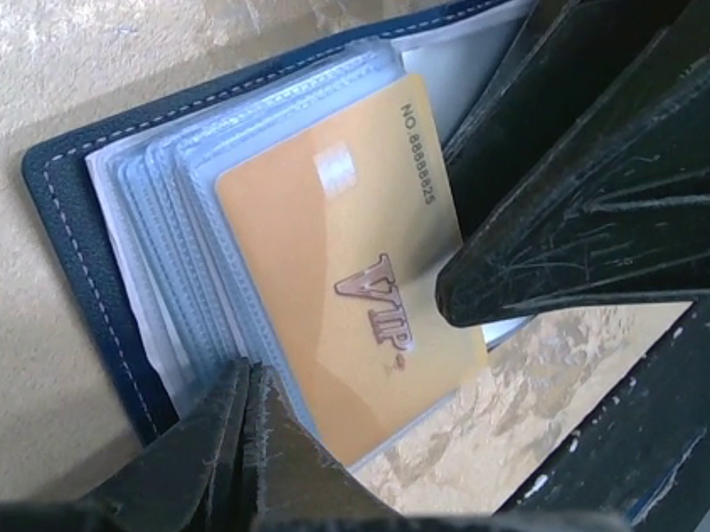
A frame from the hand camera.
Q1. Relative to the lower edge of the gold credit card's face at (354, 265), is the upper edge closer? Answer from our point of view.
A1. Yes.

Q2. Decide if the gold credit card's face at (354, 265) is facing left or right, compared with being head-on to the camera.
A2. Right.

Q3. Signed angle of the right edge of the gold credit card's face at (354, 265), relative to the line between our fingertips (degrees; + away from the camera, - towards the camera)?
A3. 26

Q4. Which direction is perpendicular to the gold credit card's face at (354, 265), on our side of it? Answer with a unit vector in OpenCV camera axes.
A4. (0.54, 0.23, -0.81)

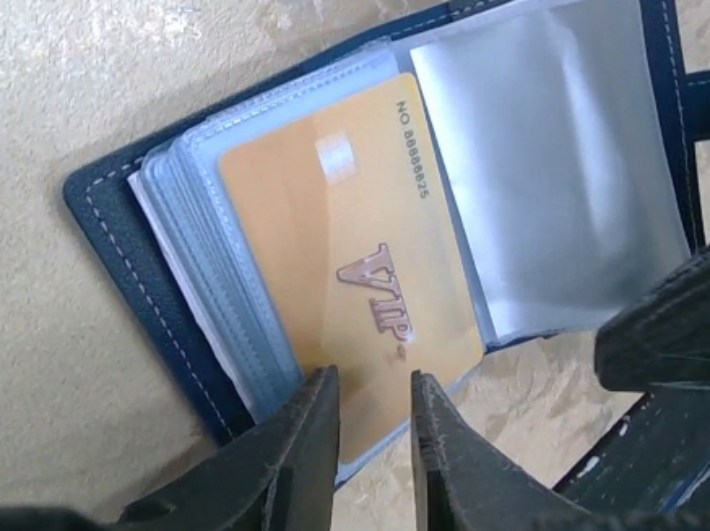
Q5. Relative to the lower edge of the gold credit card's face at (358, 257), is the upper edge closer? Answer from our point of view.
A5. Yes.

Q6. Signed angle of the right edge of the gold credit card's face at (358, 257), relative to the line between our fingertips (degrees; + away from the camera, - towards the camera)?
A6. 38

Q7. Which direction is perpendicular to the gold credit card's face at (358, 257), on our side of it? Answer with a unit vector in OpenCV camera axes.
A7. (0.56, 0.17, -0.81)

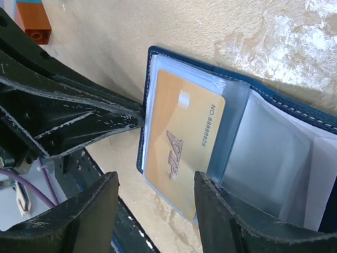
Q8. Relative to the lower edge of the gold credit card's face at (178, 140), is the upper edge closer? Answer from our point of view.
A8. Yes.

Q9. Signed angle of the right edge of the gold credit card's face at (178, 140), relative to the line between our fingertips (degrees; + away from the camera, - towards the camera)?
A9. -53

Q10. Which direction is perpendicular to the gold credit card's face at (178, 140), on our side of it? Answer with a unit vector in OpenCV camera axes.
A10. (-0.77, 0.17, -0.61)

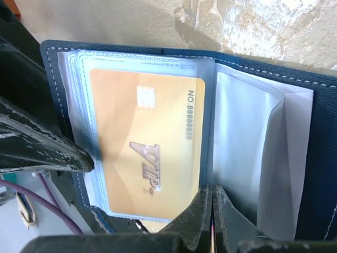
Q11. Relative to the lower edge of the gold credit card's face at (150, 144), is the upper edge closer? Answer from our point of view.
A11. Yes.

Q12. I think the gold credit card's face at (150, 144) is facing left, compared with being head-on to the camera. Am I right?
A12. Yes.

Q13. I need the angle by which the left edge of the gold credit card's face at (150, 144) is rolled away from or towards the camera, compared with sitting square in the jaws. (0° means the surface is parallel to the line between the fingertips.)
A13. 7° away from the camera.

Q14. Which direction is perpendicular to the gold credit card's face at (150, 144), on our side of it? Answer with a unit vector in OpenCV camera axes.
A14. (-0.29, 0.36, -0.89)

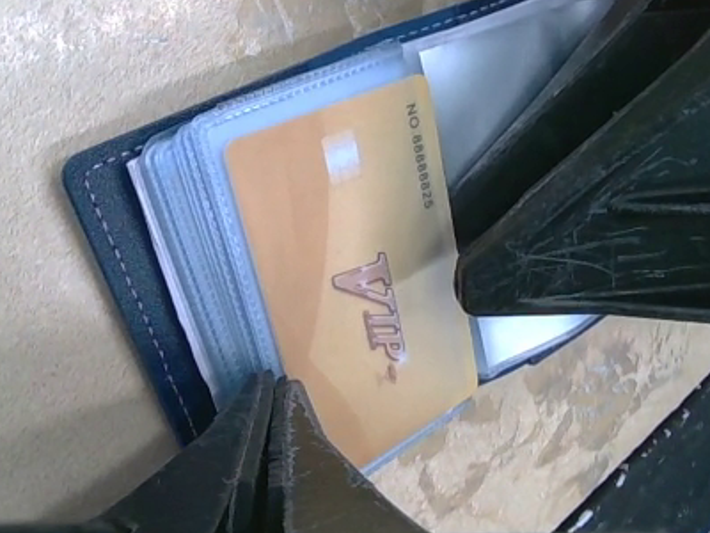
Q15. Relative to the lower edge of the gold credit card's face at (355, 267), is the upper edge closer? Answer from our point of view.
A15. Yes.

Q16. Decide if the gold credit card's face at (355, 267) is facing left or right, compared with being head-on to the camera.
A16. Right.

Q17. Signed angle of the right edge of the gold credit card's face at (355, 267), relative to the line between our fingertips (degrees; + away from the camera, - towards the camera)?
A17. 32

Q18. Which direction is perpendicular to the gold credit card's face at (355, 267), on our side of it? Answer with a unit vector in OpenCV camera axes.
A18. (0.59, 0.16, -0.79)

